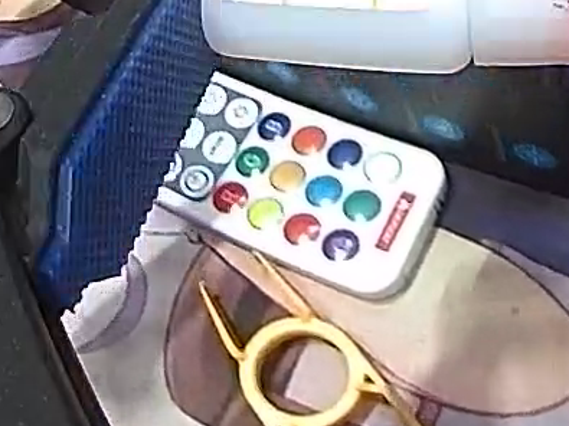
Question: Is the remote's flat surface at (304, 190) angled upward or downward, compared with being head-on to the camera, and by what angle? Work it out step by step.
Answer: Normal (right, down, forward): [-0.28, -0.39, -0.88]
Result: 25° upward

